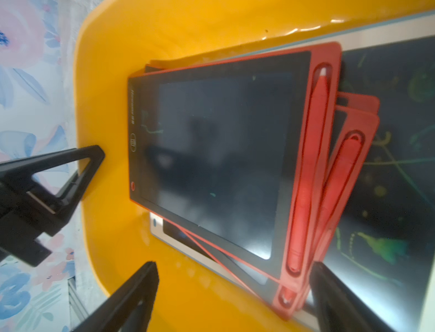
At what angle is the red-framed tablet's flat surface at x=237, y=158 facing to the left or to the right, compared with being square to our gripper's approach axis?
35 deg left
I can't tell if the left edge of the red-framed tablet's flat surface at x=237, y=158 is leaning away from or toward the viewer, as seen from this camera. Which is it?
away
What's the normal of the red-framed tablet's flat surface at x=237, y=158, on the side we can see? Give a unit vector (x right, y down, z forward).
x=-0.64, y=0.09, z=-0.76
